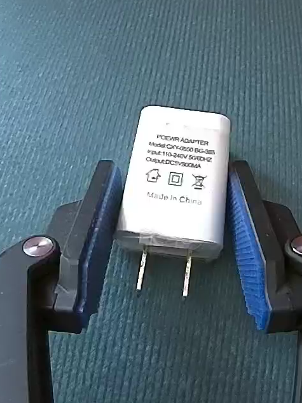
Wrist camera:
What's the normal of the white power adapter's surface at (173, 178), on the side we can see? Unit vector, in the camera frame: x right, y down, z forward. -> x=-0.05, y=-0.32, z=-0.95
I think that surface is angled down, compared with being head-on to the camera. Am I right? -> no
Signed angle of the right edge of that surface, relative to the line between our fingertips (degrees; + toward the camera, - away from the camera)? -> 1
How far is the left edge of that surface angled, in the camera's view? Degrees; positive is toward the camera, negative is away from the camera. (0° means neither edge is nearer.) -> 0
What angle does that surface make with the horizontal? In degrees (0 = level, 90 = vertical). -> 1°
